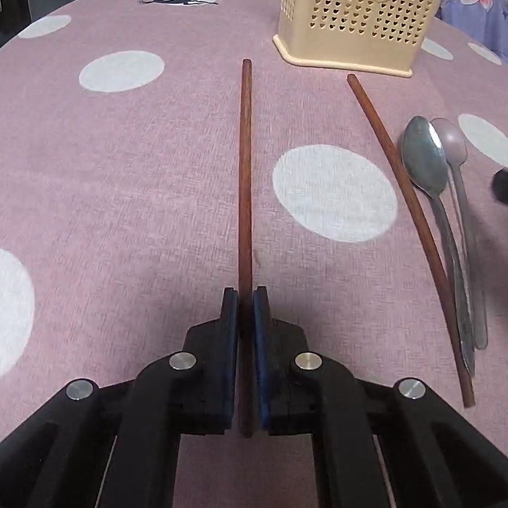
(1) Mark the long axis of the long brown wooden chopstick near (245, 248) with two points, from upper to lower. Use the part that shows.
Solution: (245, 59) and (245, 437)
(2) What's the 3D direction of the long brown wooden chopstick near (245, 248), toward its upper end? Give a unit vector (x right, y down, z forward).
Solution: [-0.01, -0.86, 0.50]
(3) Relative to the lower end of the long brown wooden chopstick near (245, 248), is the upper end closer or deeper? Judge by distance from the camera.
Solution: Deeper
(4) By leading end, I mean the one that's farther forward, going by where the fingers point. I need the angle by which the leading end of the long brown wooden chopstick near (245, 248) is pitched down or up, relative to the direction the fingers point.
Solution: 37 degrees up
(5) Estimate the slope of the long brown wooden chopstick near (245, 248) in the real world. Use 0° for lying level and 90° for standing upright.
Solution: 0 degrees
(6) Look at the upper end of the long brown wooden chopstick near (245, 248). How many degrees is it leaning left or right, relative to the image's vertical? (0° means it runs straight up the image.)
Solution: 0 degrees
